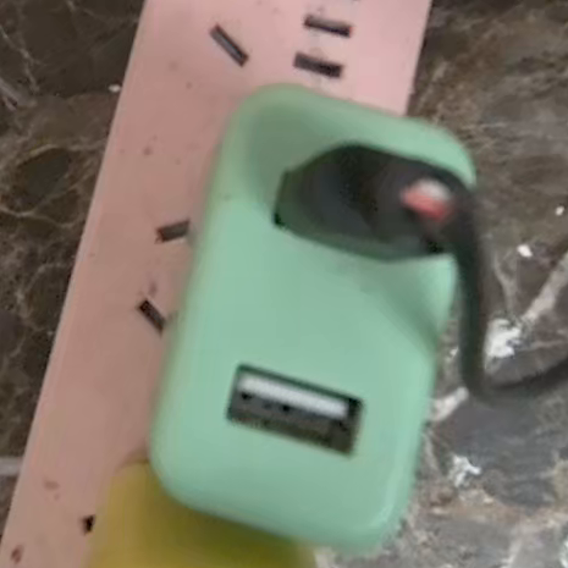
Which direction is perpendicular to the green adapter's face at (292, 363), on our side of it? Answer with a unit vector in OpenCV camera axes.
[0.08, 0.07, -0.99]
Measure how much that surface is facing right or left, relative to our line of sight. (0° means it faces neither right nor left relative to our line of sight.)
Right by 5 degrees.
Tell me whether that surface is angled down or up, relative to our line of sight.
Down.
